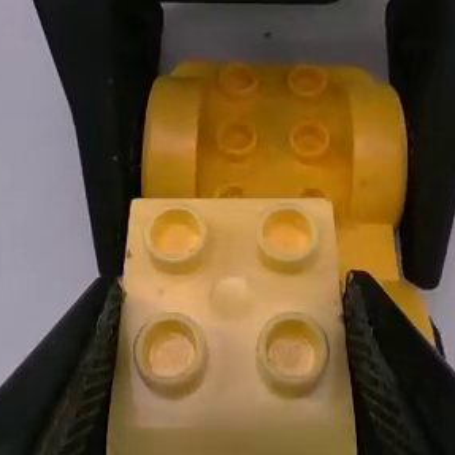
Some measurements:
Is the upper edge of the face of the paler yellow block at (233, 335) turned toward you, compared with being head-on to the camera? No
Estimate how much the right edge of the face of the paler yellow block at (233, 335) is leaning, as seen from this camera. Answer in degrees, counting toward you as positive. 1
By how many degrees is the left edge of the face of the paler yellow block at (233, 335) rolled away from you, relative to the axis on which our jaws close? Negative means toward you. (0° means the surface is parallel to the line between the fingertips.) 0
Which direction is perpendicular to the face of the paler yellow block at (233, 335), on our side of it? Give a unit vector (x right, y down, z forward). (-0.02, -0.40, -0.91)
